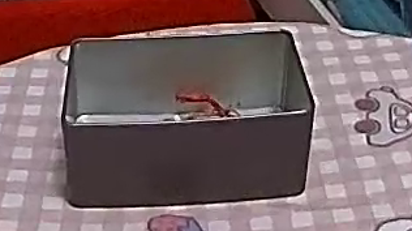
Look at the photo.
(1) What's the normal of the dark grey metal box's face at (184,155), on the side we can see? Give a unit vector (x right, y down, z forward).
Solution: x=0.10, y=0.60, z=-0.79
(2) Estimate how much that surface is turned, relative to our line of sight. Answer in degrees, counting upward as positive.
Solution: -40
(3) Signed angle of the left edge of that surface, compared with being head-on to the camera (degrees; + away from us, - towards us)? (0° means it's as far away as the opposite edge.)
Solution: -5
